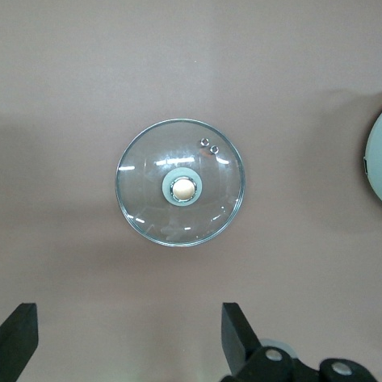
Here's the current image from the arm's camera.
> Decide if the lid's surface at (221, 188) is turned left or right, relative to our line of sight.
Right.
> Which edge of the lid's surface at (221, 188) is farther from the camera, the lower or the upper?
Lower.
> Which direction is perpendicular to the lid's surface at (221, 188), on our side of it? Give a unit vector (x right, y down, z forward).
(0.14, 0.19, -0.97)
